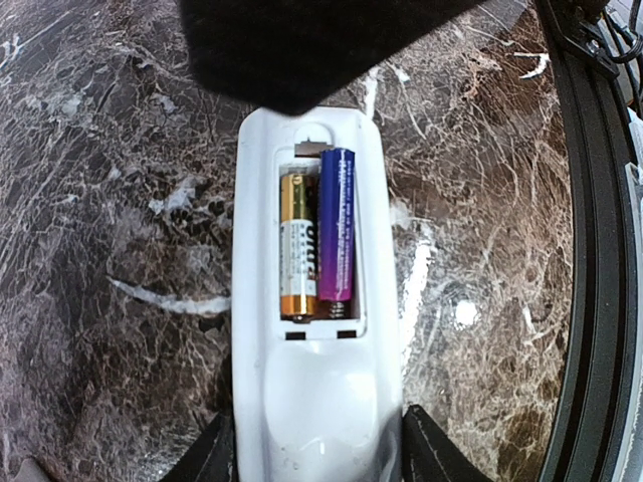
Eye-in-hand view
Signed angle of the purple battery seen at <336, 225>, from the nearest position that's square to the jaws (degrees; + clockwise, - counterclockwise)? 2
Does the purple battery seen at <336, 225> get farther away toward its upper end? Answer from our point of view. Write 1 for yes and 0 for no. 1
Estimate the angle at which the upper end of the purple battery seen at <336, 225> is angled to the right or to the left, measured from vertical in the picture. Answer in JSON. {"direction": "none", "degrees": 0}
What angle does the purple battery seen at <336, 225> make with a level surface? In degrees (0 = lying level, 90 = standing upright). 9 degrees
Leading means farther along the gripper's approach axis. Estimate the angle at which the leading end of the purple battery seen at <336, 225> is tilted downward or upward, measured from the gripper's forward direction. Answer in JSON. {"direction": "up", "degrees": 58}
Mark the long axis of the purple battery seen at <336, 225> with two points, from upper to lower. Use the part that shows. <336, 149> and <336, 302>
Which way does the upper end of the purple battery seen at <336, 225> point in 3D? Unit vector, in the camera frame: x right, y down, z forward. (0.01, -0.99, 0.15)
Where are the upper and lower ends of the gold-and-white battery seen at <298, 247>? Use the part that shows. <297, 174> and <300, 319>
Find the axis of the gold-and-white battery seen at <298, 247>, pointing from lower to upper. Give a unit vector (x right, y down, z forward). (-0.04, -0.96, 0.28)
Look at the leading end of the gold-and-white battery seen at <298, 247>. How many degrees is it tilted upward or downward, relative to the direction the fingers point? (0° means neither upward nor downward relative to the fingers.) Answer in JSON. {"direction": "up", "degrees": 50}
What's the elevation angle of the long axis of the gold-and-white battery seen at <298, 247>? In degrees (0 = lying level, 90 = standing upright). 1 degree
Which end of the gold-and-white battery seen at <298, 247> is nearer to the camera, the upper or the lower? lower
